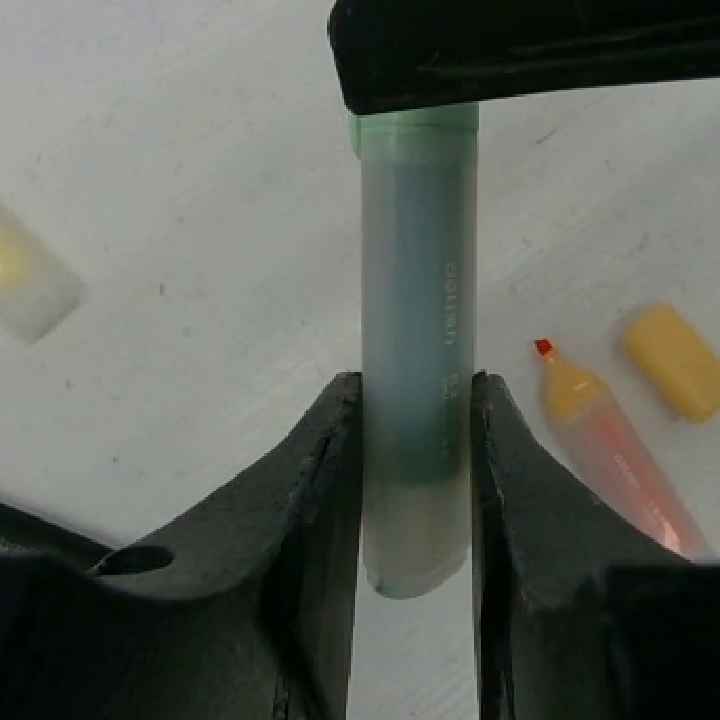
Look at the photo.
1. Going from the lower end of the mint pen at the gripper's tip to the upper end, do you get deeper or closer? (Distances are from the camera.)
Closer.
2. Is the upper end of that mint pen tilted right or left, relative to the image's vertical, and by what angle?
Right by 2 degrees.
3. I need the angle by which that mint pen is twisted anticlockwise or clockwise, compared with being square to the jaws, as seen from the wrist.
Clockwise by 2 degrees.
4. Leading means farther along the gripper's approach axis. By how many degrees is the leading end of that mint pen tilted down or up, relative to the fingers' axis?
Up by 46 degrees.
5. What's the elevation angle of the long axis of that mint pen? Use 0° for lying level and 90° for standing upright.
24 degrees.
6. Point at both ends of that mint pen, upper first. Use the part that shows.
(426,104) and (413,597)
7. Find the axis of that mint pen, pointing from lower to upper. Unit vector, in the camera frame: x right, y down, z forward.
(0.01, -0.98, -0.20)
